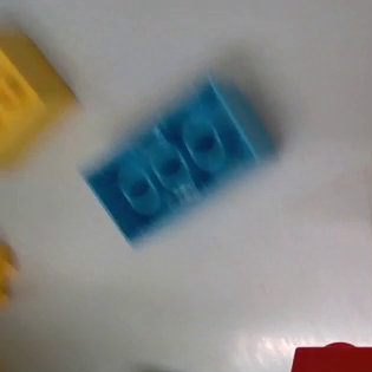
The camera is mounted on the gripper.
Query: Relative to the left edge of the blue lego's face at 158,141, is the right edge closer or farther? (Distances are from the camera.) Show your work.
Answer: Normal (right, down, forward): x=-0.47, y=0.15, z=-0.87
Result: closer
